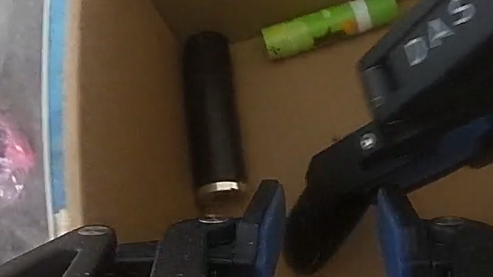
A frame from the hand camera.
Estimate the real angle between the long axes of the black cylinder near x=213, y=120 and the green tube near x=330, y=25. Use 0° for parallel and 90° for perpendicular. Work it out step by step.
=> Ends: upper x=203, y=31; lower x=225, y=209
Axis, lower to upper (right, down, forward): x=-0.14, y=-0.90, z=0.42
Other ends: right x=398, y=3; left x=263, y=47
Other axis, left to right: x=0.94, y=-0.32, z=-0.08
Result: 83 degrees.
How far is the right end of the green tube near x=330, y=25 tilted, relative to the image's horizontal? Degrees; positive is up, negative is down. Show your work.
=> Ends: right x=398, y=3; left x=263, y=47
Result: 18
